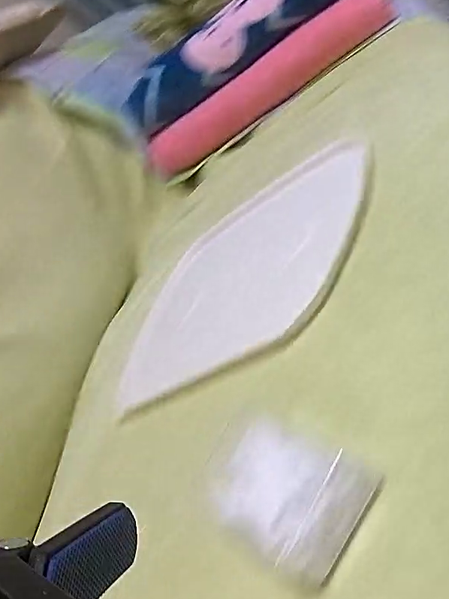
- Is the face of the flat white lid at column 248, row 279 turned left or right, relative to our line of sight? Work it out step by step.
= Normal (right, down, forward): [-0.74, -0.58, -0.35]
Result: left
